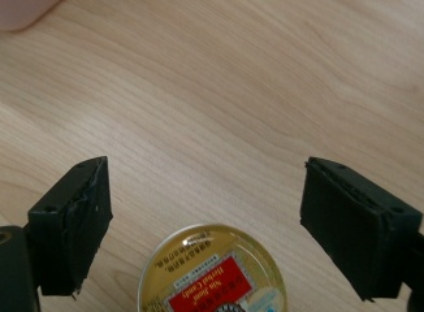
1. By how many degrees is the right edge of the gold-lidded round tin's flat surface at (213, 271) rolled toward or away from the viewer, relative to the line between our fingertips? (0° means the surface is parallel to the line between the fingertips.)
Away by 8°.
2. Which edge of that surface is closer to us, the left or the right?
Left.
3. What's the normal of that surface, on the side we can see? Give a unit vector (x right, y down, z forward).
(0.24, -0.32, -0.92)
